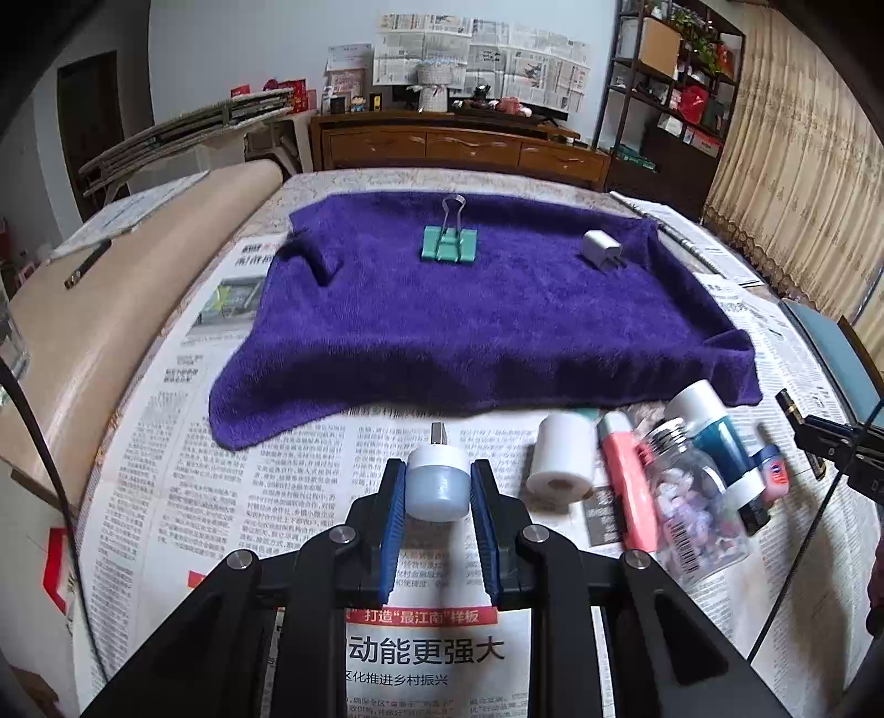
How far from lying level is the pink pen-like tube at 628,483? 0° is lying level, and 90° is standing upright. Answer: 1 degree
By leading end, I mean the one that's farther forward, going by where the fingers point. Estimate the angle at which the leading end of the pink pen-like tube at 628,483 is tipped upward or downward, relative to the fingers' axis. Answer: 37 degrees upward
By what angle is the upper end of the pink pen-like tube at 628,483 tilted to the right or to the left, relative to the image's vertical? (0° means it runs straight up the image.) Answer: 14 degrees to the left
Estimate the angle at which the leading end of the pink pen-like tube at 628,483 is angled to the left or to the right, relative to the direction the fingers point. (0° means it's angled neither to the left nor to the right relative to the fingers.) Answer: 1 degree to the left
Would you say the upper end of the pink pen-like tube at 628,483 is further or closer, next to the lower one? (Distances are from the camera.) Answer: further
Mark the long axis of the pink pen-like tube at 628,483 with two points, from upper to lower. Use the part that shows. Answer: 608,412 and 644,554
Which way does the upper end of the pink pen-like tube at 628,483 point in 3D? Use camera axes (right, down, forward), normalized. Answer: x=-0.02, y=-0.74, z=0.67
